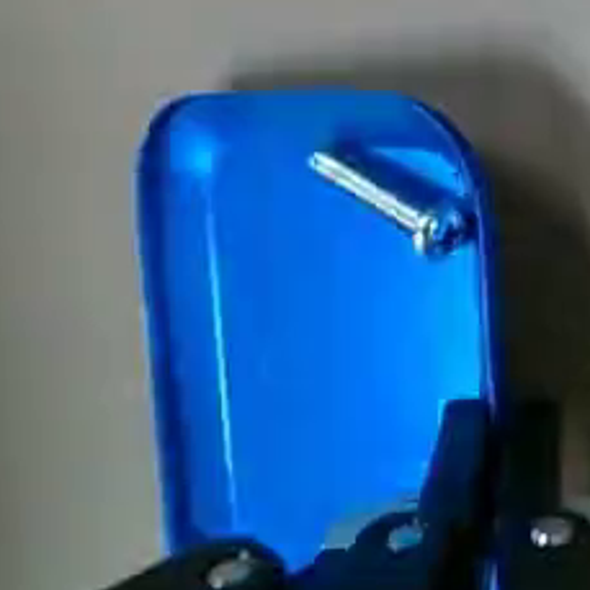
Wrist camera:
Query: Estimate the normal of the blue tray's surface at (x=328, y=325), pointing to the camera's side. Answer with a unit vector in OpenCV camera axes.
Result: [-0.65, 0.22, -0.73]
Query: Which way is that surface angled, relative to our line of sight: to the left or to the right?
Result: left
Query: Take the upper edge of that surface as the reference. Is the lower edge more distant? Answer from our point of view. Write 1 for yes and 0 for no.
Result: 1
